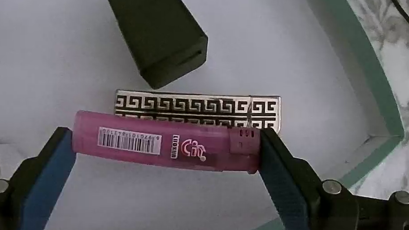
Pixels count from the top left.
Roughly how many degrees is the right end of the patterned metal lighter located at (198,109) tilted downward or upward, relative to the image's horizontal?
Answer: Down by 4 deg
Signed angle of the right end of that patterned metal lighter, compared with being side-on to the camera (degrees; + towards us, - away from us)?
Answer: -1
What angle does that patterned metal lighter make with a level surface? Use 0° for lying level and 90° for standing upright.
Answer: 1 deg
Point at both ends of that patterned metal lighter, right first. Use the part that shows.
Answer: (281,114) and (114,101)
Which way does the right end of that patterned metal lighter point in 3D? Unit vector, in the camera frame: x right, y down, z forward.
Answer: [1.00, 0.08, 0.05]
